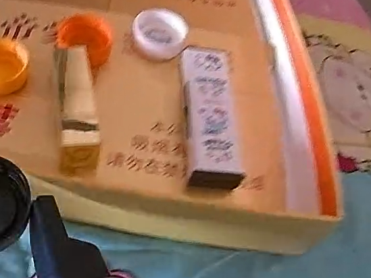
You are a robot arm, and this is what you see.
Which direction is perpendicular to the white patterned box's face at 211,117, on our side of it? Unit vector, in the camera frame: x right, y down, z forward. (0.23, -0.58, -0.78)
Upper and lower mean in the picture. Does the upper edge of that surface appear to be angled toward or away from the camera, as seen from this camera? Away from the camera
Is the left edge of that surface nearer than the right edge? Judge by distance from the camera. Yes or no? Yes
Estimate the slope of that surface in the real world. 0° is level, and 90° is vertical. 3°
